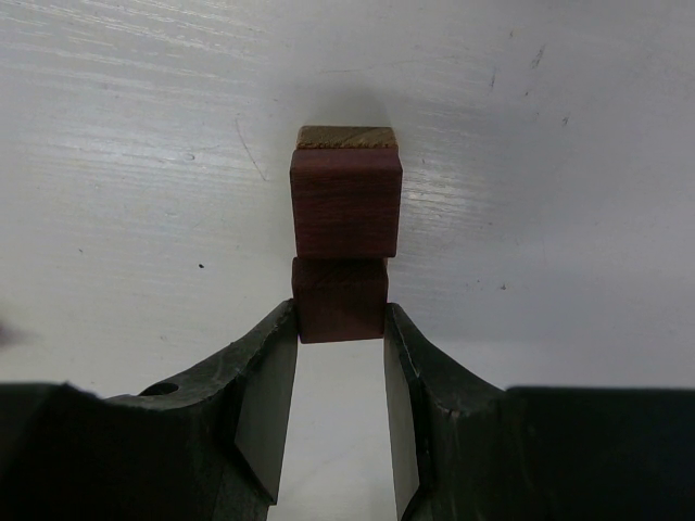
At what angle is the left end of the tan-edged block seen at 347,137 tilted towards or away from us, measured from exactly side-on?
Away by 3 deg.
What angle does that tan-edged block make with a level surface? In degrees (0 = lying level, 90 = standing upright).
4 deg.
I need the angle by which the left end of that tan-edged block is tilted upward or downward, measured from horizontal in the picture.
Up by 1 deg.
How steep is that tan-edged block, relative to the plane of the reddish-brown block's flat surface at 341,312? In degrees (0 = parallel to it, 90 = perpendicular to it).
5 deg.
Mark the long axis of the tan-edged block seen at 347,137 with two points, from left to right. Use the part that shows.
296,135 and 397,138
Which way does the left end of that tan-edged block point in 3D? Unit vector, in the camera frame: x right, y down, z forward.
x=-1.00, y=-0.03, z=0.04
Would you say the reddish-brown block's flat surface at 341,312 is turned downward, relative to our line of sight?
Yes.
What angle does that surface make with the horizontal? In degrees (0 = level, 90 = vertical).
2 deg.
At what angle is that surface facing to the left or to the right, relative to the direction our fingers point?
Right by 4 deg.
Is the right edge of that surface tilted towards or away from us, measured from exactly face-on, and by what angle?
Away by 2 deg.
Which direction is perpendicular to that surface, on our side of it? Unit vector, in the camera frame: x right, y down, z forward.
x=0.04, y=0.58, z=-0.81
